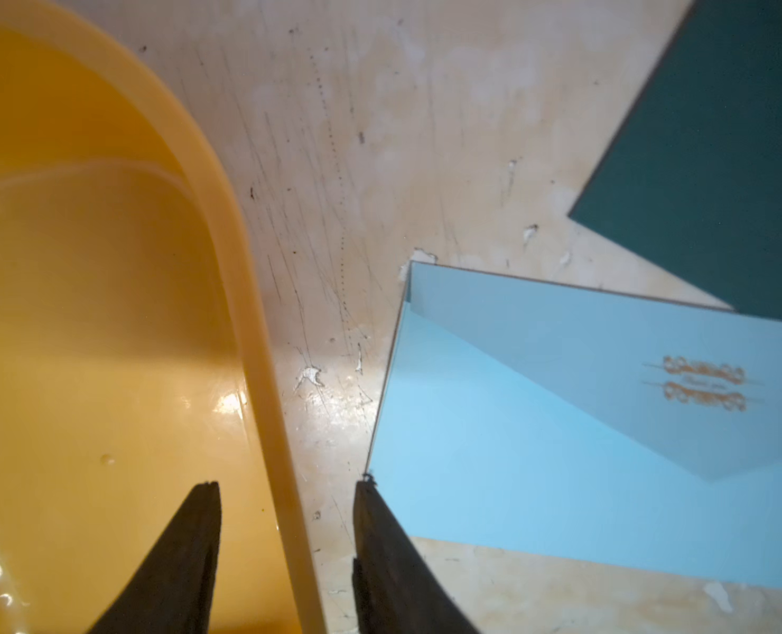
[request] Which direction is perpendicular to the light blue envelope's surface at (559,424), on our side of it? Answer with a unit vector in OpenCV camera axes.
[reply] x=0.27, y=0.28, z=-0.92
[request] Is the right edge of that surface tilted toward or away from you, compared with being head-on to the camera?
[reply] away
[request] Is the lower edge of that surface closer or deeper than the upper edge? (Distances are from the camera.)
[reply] deeper
